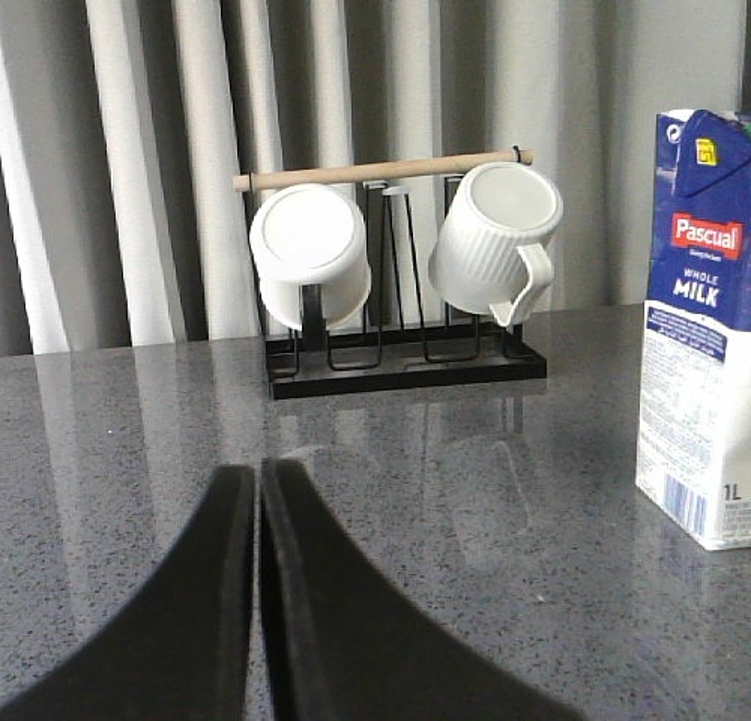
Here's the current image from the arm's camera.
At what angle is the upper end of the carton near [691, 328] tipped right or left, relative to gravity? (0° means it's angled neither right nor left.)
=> Left by 2 degrees.
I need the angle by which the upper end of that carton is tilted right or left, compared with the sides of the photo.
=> Right by 1 degree.
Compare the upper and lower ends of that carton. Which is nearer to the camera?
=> The upper end.
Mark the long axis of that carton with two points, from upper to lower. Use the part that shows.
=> [696, 108] and [686, 546]
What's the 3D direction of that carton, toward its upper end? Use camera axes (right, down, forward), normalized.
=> (-0.05, -0.97, -0.24)
